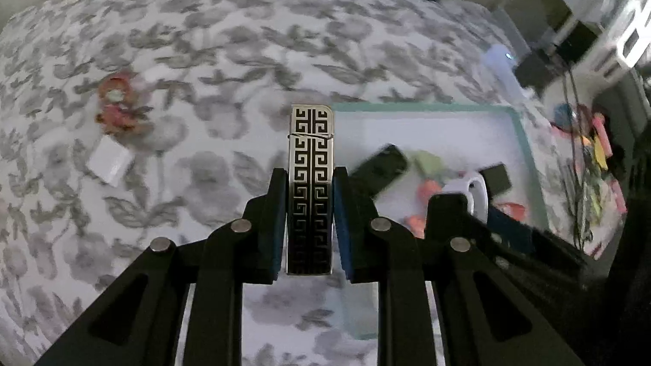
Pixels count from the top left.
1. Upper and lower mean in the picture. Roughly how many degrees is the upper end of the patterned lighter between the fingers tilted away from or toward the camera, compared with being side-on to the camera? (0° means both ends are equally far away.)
0°.
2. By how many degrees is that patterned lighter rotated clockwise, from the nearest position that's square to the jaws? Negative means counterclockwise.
4
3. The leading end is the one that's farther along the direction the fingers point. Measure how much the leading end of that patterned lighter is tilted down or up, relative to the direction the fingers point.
Up by 56°.
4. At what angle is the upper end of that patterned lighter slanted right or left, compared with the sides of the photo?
Right by 4°.
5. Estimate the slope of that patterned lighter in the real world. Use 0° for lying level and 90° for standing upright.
13°.
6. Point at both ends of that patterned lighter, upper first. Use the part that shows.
(315, 104) and (304, 275)
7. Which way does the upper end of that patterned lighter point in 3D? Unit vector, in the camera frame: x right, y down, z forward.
x=0.05, y=-1.00, z=0.04
